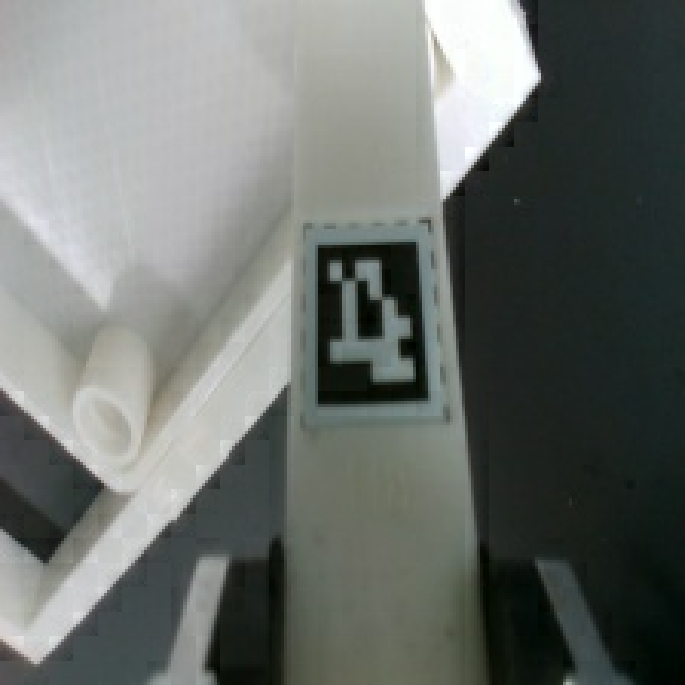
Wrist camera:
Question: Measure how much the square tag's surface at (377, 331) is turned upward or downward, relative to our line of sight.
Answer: up by 26 deg

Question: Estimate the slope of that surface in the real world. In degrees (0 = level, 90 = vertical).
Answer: 70 deg

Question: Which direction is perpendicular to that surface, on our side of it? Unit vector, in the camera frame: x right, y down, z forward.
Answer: [-0.03, -0.42, -0.91]

